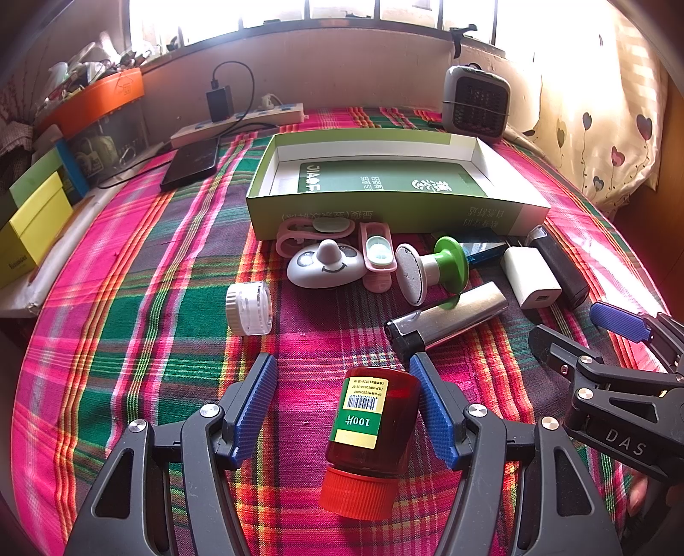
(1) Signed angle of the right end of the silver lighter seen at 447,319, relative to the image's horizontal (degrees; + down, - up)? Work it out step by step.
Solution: Ends: right 503,292; left 390,345
Result: -25
